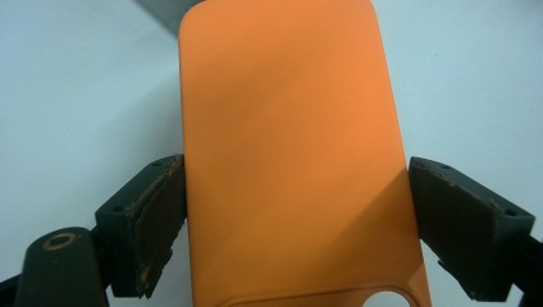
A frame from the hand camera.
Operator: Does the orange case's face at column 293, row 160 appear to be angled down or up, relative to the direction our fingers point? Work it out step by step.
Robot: Normal (right, down, forward): (-0.03, -0.18, -0.98)
Fingers: (0.00, -0.30, 0.95)
Result: Up
